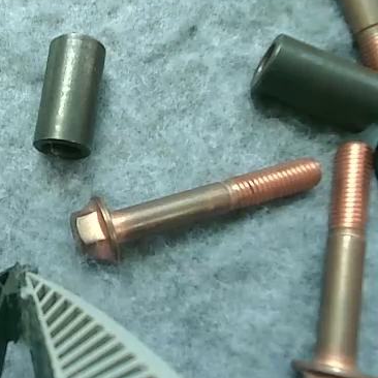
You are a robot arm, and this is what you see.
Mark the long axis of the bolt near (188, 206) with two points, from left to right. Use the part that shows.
(75, 239) and (321, 169)

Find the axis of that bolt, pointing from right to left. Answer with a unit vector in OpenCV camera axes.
x=-0.88, y=0.25, z=-0.41

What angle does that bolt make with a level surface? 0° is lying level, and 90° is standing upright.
8 degrees

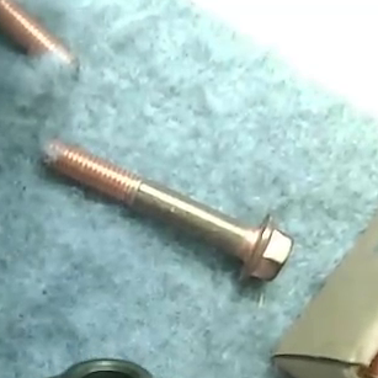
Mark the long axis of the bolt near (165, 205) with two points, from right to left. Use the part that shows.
(286, 260) and (42, 149)

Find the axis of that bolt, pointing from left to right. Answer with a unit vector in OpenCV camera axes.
x=0.91, y=0.42, z=-0.03

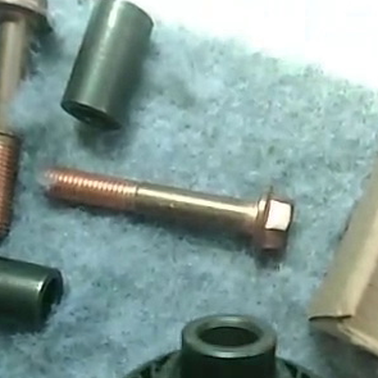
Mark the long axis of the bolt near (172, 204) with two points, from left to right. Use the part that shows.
(43, 181) and (291, 226)

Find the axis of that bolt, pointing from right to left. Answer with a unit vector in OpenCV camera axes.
x=-0.96, y=-0.16, z=0.23

